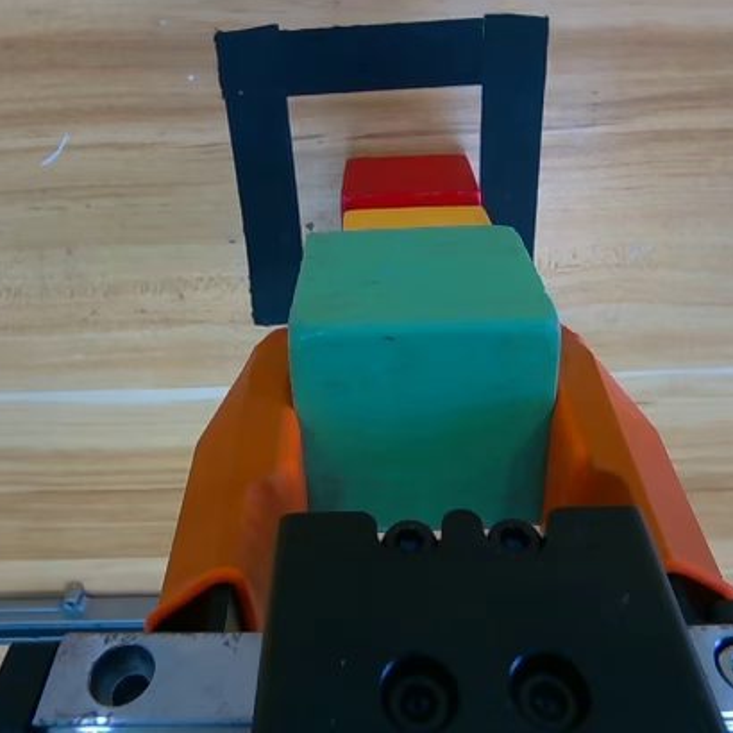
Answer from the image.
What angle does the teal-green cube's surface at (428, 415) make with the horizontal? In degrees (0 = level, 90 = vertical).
1°
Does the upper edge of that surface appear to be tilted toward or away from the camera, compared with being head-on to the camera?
toward the camera
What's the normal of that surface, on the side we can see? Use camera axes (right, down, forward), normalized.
x=-0.02, y=0.55, z=-0.84
